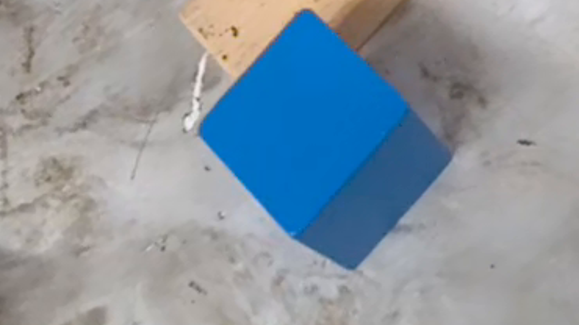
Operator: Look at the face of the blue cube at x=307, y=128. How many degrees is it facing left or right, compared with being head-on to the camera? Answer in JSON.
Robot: {"direction": "left", "degrees": 22}
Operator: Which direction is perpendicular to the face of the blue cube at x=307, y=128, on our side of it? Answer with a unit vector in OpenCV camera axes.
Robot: [-0.37, -0.25, -0.89]
